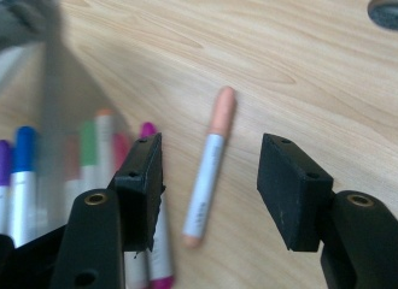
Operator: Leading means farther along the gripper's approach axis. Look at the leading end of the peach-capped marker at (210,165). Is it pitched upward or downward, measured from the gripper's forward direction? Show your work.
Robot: Ends: upper (230,87); lower (189,247)
Axis, lower to upper (right, down, forward): x=0.25, y=-0.90, z=0.37
Fingers: x=-0.05, y=-0.31, z=0.95
Result: Up.
